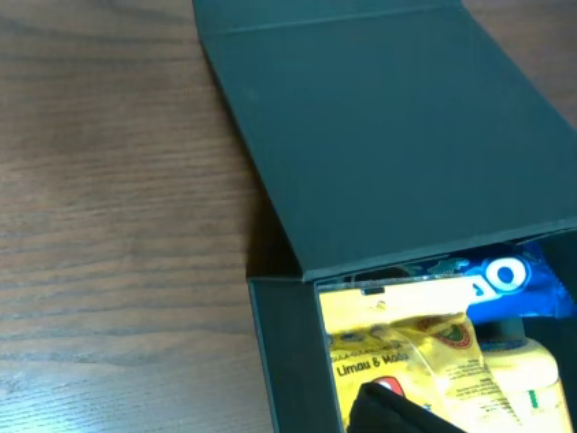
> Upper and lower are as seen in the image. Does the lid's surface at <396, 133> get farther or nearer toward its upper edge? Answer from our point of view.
Farther.
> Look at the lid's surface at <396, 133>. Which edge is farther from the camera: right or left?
The right edge.
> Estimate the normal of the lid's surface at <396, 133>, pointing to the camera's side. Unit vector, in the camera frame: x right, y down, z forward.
x=0.29, y=-0.54, z=-0.79
